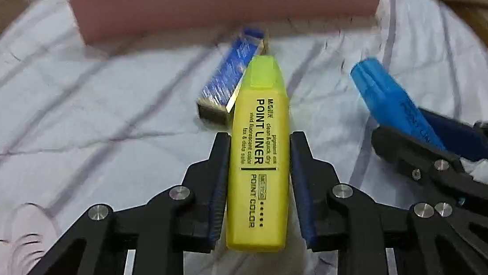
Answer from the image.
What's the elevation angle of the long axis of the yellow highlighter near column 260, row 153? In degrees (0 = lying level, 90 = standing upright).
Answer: 2 degrees
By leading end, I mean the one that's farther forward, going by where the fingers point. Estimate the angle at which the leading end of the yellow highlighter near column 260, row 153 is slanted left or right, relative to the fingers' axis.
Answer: 3 degrees right
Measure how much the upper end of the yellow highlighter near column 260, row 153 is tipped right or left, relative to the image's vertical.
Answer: 2 degrees right
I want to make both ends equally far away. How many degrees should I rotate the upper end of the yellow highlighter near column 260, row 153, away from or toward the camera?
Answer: turn it 30 degrees toward the camera
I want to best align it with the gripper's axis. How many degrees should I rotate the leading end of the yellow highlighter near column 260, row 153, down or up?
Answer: turn it 31 degrees down
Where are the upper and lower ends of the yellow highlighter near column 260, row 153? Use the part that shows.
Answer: column 263, row 52 and column 256, row 252
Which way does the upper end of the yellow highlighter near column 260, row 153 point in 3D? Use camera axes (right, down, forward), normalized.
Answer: [0.07, -0.87, 0.49]
